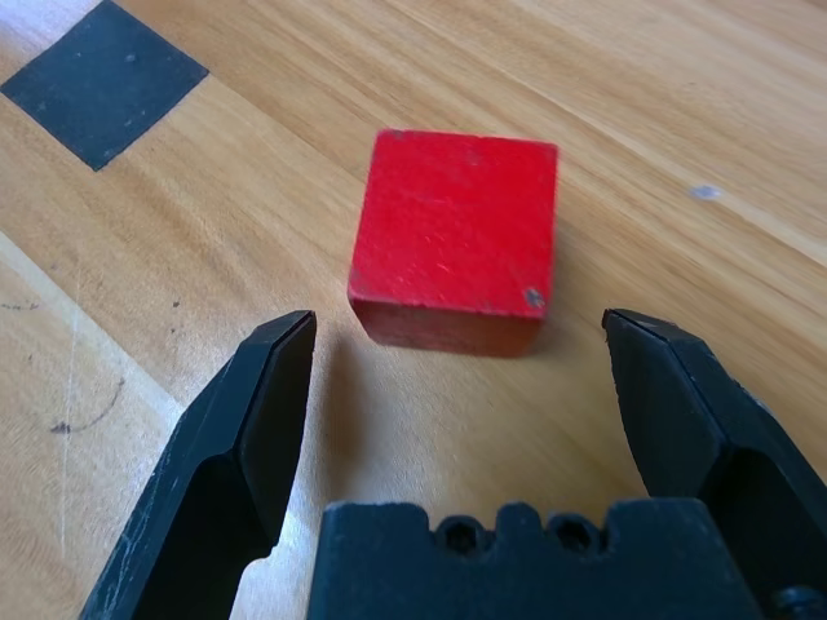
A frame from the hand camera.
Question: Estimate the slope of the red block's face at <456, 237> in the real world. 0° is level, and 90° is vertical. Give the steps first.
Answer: Normal (right, down, forward): [-0.03, -0.30, -0.95]
Up: [-0.04, -0.31, -0.95]
Result: 1 deg

